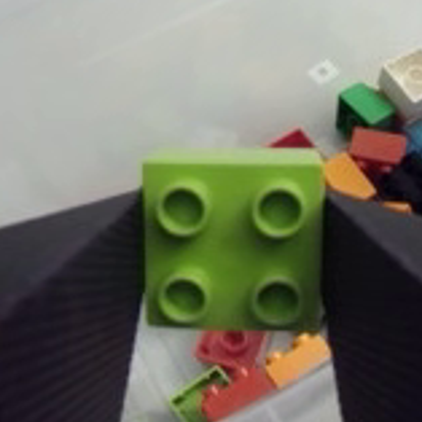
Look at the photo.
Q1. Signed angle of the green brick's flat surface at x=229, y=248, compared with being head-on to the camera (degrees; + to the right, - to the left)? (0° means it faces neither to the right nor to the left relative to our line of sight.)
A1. -3

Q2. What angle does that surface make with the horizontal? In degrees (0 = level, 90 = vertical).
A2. 36 degrees

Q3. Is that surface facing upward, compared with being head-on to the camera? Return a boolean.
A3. false

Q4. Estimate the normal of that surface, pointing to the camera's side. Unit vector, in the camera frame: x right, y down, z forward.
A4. [-0.08, 0.18, -0.98]

